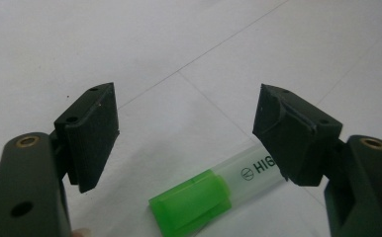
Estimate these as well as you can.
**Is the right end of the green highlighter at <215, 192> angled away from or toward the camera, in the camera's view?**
away from the camera

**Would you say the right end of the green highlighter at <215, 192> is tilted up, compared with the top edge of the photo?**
yes

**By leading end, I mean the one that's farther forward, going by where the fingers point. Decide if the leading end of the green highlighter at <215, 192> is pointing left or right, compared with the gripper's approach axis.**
right

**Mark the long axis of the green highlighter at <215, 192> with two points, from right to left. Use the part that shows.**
<272, 160> and <157, 223>

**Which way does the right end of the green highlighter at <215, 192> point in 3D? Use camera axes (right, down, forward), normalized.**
x=0.86, y=-0.38, z=0.33

